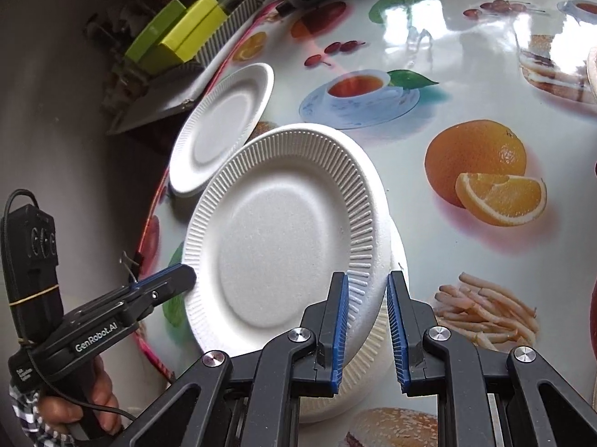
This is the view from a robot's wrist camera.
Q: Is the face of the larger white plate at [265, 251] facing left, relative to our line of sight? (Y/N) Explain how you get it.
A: Normal (right, down, forward): (-0.60, -0.28, -0.75)
Result: Y
